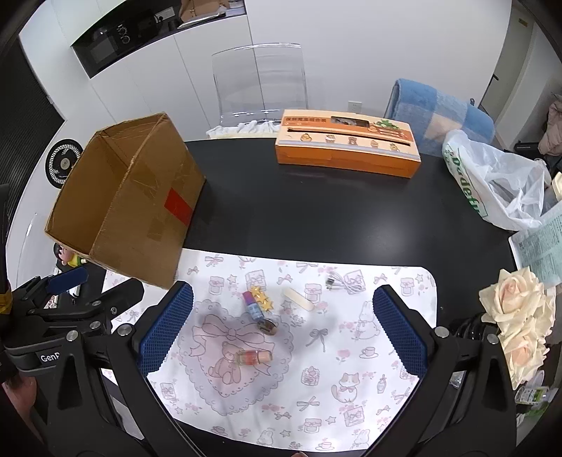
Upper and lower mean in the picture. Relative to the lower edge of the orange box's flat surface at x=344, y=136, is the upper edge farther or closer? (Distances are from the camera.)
farther
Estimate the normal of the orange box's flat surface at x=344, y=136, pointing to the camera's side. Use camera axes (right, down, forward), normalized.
x=-0.11, y=-0.38, z=-0.92
